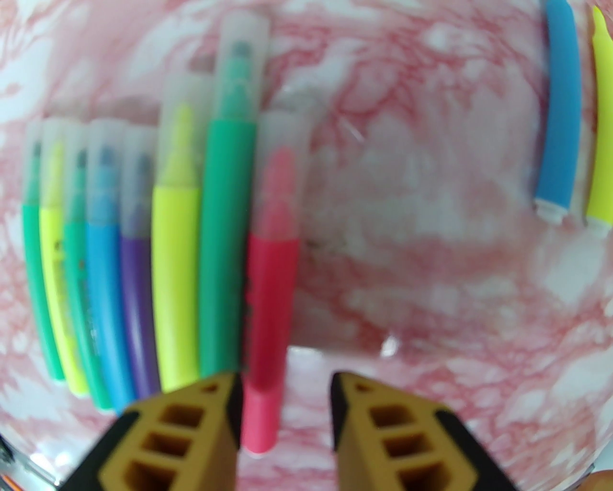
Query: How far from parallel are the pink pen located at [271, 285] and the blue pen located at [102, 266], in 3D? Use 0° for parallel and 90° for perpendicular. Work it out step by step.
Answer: Ends: lower [258, 454]; upper [286, 110]
Axis, upper to lower (right, down, forward): x=-0.10, y=0.98, z=0.18
Other ends: upper [108, 118]; lower [125, 412]
Other axis, lower to upper: x=0.09, y=-0.98, z=-0.18
Result: 0 degrees
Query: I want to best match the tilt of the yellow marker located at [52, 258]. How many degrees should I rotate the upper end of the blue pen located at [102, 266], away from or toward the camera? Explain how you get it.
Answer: Ends: upper [108, 118]; lower [125, 412]
Axis, lower to upper (right, down, forward): x=0.09, y=-0.98, z=-0.18
Other ends: upper [56, 118]; lower [80, 395]
Other axis, lower to upper: x=0.08, y=-0.98, z=-0.18
Result: 0 degrees
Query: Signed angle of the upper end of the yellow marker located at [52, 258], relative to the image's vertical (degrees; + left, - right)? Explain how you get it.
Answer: Ends: upper [56, 118]; lower [80, 395]
Result: 5
